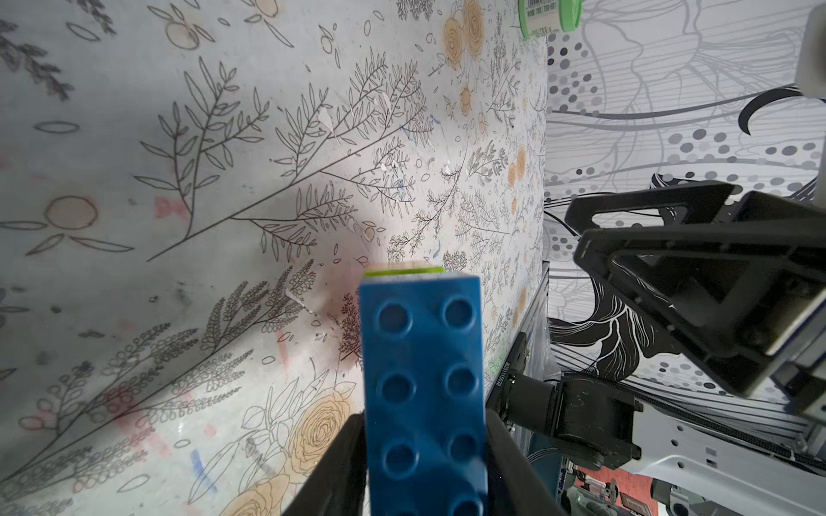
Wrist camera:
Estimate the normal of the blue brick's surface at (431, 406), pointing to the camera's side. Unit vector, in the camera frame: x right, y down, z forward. [0.09, -0.01, -1.00]
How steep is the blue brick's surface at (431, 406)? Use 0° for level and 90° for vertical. 51°.
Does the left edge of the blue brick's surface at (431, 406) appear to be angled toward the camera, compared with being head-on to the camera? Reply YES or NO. YES
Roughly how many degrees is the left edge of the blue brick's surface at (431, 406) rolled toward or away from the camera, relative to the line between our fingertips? 6° toward the camera.
